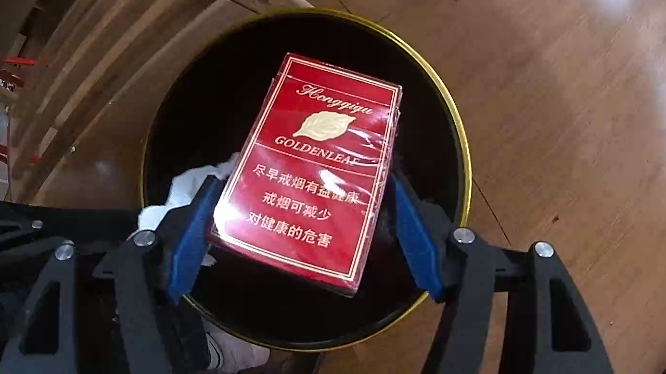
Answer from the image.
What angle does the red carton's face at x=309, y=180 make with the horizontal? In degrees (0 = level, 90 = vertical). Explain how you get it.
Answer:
Normal (right, down, forward): [0.09, -0.30, -0.95]
Up: [-0.20, 0.03, -0.98]
Result: 25 degrees
